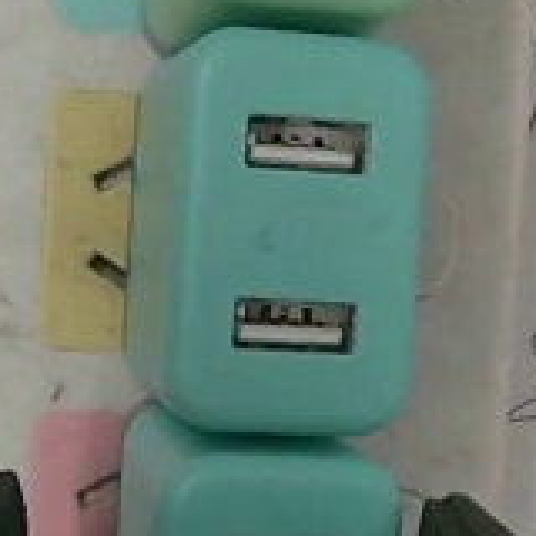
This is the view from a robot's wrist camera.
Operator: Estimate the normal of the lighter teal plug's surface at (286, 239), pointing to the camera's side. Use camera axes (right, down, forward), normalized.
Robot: (0.18, 0.03, -0.98)
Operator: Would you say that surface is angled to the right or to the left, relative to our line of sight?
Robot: right
